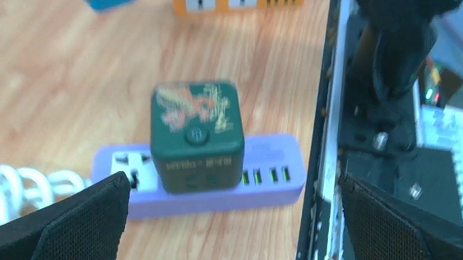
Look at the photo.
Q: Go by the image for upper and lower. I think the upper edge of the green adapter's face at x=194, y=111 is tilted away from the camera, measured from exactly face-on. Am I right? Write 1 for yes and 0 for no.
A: 1
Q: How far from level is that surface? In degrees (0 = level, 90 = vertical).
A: 4°.
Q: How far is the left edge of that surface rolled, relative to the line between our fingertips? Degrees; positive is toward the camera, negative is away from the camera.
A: 1
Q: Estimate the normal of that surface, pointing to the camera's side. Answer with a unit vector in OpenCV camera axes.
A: [0.02, -0.53, -0.85]
